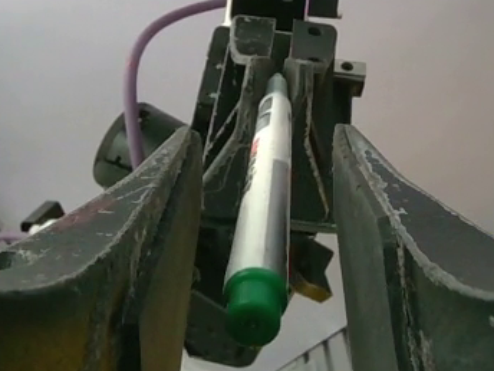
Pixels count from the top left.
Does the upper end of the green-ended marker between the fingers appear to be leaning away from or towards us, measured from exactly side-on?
away from us
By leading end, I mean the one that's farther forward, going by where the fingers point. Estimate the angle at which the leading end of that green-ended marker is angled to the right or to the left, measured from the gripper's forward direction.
2 deg to the right
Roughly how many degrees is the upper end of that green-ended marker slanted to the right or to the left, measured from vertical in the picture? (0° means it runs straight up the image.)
6 deg to the right
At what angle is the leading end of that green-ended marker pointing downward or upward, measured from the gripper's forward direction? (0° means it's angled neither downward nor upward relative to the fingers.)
34 deg downward
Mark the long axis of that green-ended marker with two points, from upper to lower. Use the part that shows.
(279,75) and (252,346)
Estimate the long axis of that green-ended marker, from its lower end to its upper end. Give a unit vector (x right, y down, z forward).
(0.08, -0.47, 0.88)
